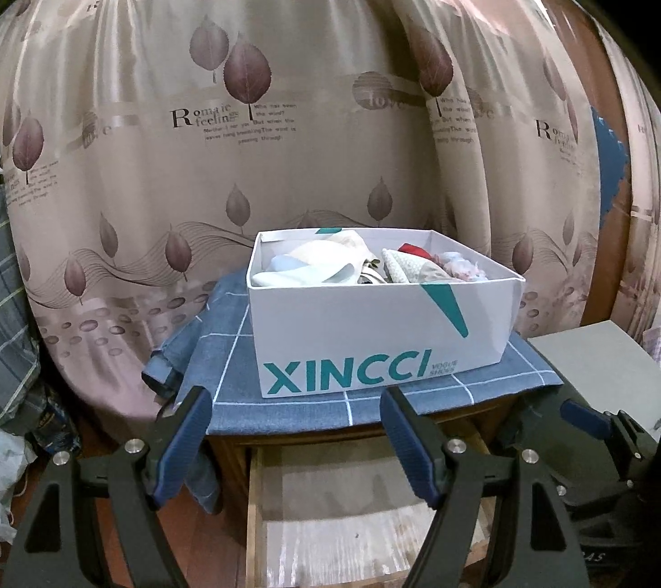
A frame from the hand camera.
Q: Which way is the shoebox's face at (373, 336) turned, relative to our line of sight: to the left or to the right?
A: Right
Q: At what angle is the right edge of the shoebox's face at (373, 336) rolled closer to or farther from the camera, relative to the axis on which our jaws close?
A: Farther by 3 deg
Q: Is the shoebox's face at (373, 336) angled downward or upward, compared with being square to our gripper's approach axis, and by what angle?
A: Down by 15 deg
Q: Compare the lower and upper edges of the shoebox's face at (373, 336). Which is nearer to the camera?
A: Upper
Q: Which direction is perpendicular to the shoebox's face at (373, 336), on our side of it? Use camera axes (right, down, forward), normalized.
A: x=0.17, y=0.45, z=-0.88
